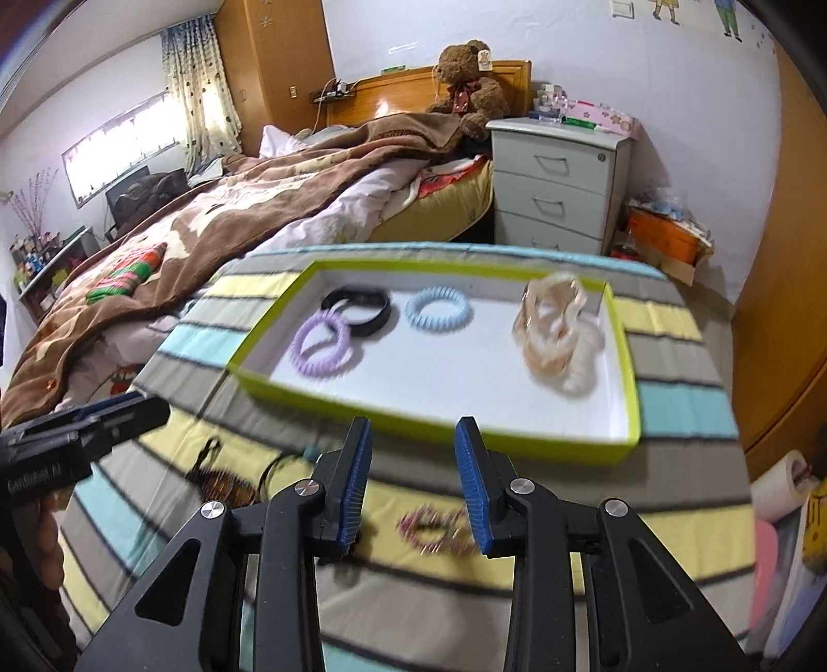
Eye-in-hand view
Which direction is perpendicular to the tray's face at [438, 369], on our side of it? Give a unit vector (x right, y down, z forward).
x=-0.11, y=-0.71, z=-0.69
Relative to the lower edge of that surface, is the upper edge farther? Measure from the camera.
Yes.
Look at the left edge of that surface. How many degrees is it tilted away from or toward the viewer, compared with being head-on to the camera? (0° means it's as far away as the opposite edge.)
4° away from the viewer.
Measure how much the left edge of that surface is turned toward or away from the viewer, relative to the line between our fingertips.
7° away from the viewer.
